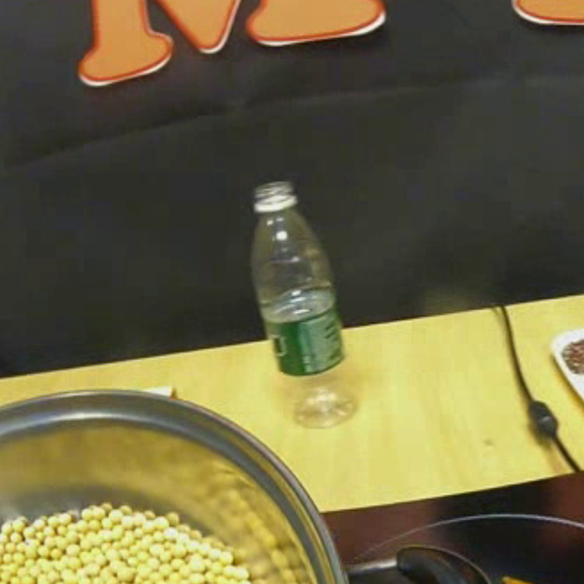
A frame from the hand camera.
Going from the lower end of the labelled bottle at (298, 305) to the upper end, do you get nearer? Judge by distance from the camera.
Yes.

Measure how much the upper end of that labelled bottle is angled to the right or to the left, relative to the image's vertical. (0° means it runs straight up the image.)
Left by 13°.

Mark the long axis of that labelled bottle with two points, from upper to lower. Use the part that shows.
(272, 182) and (327, 426)

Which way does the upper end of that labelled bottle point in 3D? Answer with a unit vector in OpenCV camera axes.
x=-0.19, y=-0.95, z=-0.23

